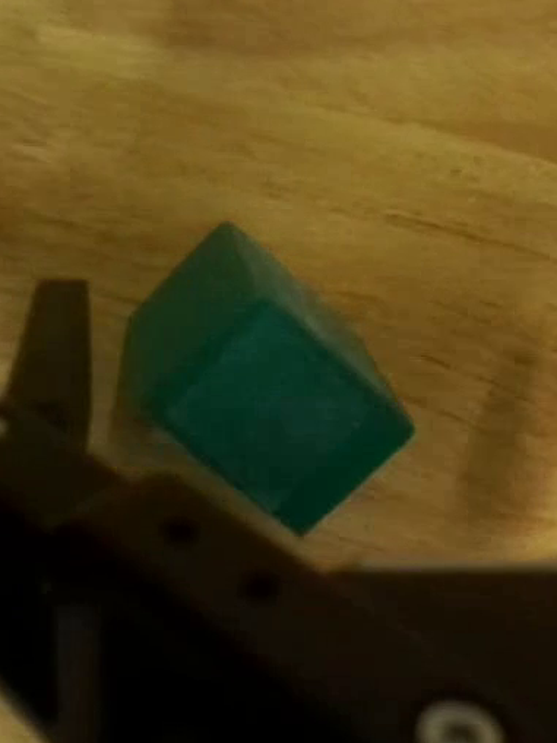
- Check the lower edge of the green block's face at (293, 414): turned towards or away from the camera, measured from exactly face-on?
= away
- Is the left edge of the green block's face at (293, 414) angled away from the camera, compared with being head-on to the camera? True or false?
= false
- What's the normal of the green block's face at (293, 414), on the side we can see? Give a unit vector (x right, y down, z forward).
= [0.14, 0.34, -0.93]
